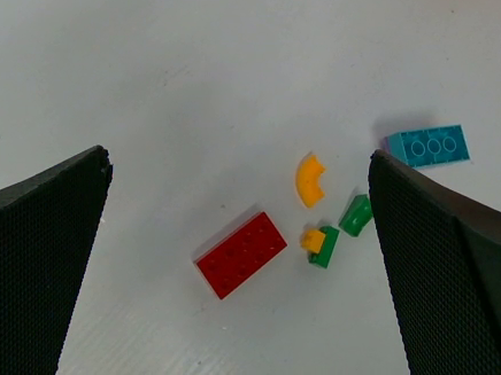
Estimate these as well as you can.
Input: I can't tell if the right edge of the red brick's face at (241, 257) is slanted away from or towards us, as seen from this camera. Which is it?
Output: away
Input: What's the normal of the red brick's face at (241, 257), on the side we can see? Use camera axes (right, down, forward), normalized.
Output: [0.25, -0.13, -0.96]
